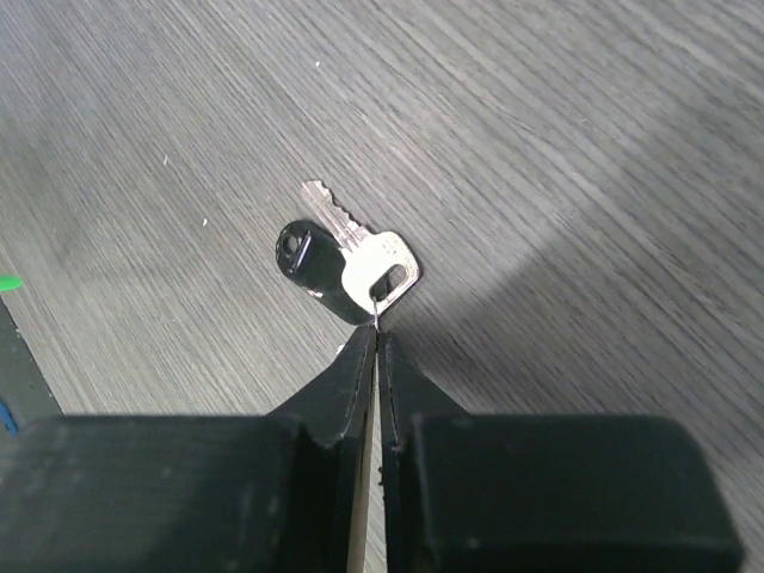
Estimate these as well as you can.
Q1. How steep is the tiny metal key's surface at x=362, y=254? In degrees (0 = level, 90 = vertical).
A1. 5°.

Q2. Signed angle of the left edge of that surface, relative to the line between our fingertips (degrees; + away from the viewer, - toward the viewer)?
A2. 30

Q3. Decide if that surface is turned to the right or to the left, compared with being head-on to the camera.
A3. Left.

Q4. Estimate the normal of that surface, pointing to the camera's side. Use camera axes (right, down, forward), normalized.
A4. (-0.50, 0.03, -0.87)

